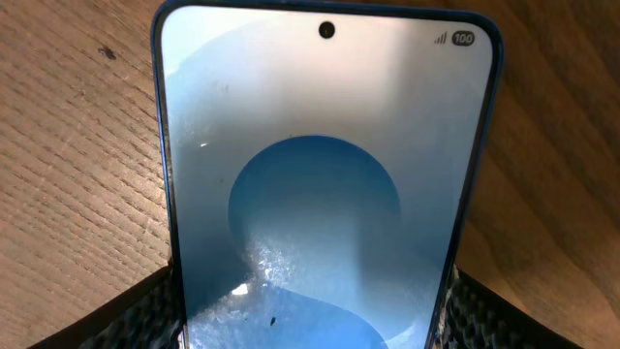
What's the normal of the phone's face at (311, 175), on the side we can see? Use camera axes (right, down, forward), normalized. [-0.03, 0.28, -0.96]
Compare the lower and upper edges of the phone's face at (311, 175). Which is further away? lower
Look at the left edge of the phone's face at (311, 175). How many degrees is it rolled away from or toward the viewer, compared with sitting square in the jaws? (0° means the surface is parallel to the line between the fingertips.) away by 1°
